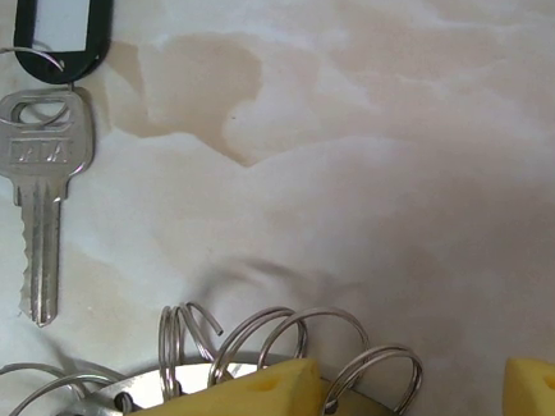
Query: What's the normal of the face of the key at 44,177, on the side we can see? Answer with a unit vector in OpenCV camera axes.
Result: x=-0.38, y=-0.02, z=-0.93
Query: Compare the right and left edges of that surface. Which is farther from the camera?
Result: Left
